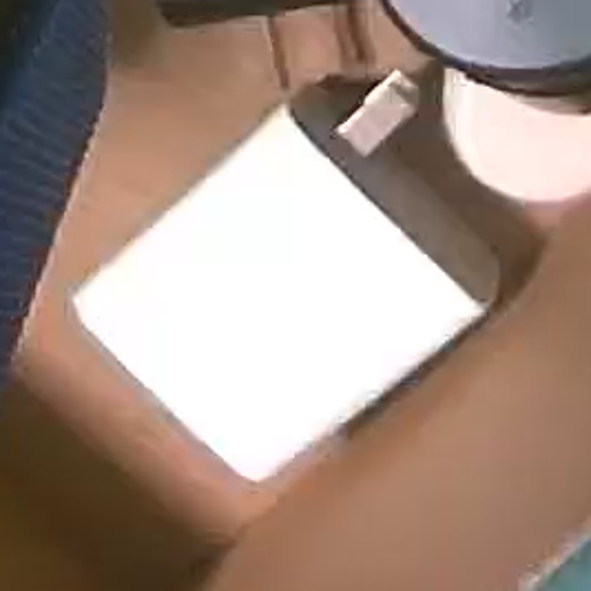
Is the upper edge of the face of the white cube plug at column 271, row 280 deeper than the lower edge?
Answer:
No
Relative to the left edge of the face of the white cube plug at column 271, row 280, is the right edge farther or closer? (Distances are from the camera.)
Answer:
Closer
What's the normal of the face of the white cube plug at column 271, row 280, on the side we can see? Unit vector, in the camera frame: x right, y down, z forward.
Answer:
[-0.30, 0.26, -0.92]
